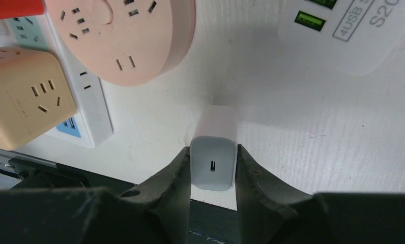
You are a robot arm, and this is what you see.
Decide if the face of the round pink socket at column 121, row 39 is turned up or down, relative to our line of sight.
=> down
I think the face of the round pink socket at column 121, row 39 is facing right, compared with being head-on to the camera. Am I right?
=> no
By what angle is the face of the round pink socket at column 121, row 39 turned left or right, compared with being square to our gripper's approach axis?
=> 22° left
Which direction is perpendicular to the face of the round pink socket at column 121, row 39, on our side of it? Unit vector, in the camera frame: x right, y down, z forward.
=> (-0.41, 0.49, -0.77)
